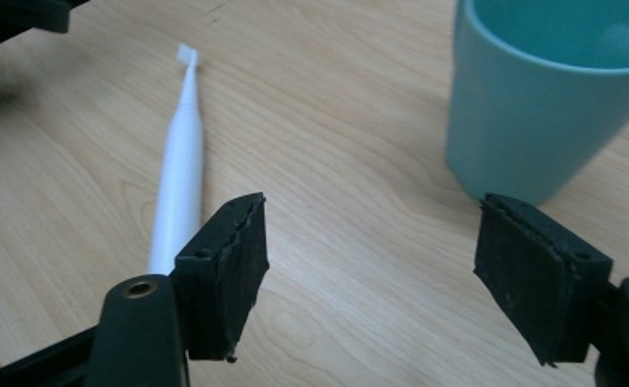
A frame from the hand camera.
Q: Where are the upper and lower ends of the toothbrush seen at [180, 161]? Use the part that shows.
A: [194, 47] and [168, 273]
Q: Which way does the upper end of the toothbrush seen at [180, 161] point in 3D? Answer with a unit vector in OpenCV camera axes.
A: [-0.14, -0.79, 0.60]
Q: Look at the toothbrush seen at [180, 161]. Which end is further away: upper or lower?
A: The upper end
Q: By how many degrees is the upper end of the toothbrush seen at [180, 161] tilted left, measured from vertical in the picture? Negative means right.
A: -7
